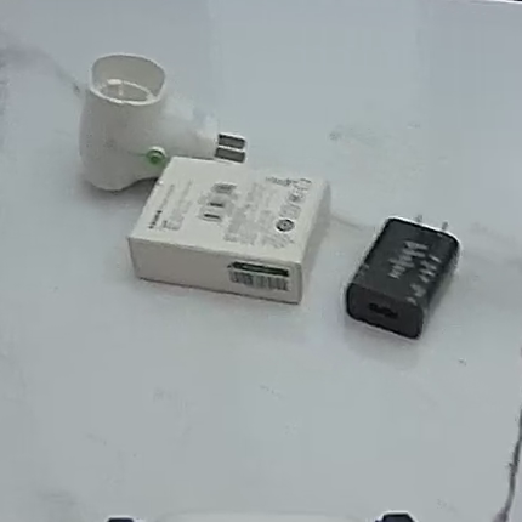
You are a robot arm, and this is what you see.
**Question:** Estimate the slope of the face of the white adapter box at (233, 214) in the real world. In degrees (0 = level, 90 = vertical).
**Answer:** 2°.

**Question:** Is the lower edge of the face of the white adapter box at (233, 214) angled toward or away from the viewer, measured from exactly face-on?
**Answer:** Toward.

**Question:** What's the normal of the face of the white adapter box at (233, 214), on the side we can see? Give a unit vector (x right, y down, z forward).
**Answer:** x=-0.07, y=-0.70, z=-0.71

